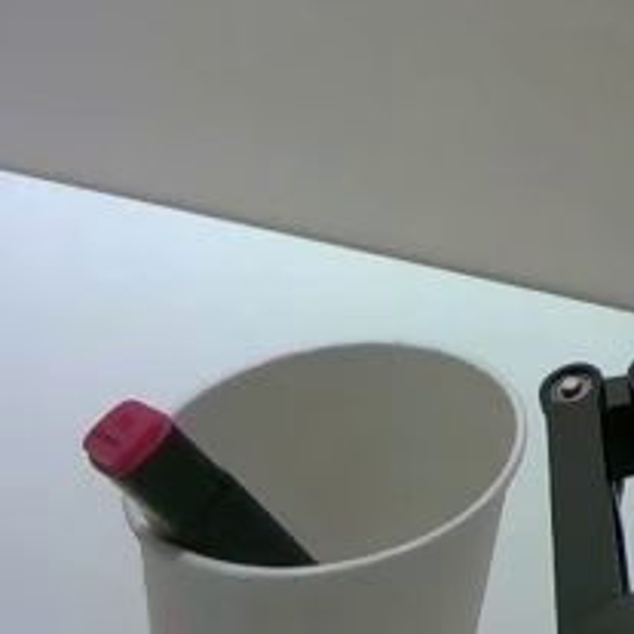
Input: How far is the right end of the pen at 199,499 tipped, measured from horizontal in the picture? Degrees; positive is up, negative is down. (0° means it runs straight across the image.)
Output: -39
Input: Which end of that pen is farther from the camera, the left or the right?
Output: the right end
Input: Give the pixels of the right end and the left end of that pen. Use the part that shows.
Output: 296,578 and 100,419
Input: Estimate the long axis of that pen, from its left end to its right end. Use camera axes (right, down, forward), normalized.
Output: (0.49, 0.57, 0.66)
